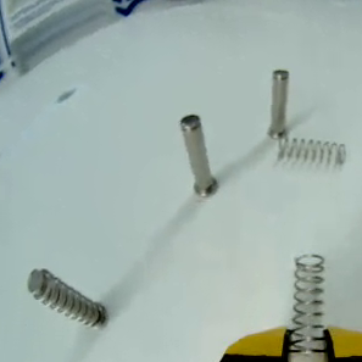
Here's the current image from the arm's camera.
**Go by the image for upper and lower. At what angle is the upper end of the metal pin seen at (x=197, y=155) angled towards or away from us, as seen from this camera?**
43° towards

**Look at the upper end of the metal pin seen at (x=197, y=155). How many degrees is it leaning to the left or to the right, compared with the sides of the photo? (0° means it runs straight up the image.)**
14° left

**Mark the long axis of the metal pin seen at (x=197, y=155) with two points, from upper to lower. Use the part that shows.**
(x=188, y=115) and (x=208, y=195)

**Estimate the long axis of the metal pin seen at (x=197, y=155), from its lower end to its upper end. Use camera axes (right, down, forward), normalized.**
(-0.26, -0.65, -0.71)

